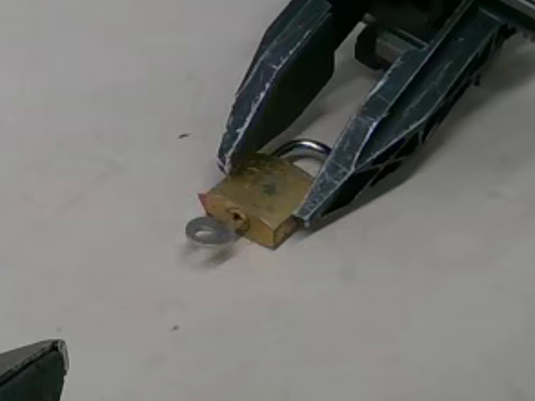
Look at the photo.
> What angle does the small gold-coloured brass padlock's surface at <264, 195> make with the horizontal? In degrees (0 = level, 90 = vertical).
6 deg
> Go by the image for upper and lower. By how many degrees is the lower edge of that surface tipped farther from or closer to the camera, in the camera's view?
49 deg closer
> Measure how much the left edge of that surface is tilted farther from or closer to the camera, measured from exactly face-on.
7 deg closer
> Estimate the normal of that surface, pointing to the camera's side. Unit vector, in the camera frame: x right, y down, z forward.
x=0.08, y=-0.74, z=-0.66
